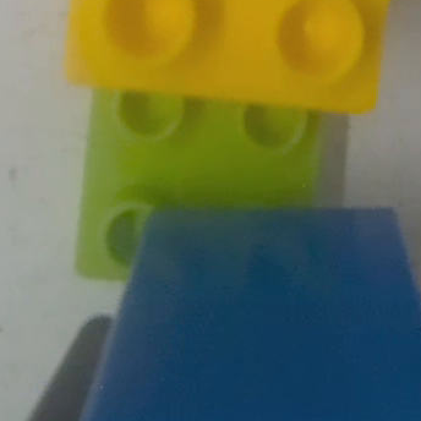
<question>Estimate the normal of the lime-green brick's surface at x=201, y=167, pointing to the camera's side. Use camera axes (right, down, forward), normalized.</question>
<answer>[0.03, 0.55, -0.84]</answer>
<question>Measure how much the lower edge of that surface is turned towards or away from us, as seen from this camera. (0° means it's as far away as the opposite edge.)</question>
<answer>31 degrees away.</answer>
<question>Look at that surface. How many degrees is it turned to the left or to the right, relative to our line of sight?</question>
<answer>2 degrees right.</answer>
